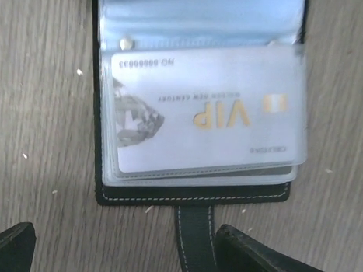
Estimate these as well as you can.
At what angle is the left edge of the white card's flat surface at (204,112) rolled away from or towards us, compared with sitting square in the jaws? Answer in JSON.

{"direction": "towards", "degrees": 4}

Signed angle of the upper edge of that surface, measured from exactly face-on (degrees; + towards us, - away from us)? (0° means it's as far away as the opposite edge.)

-6

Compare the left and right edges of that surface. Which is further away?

Right.

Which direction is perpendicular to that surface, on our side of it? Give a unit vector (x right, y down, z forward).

[0.23, -0.04, -0.97]

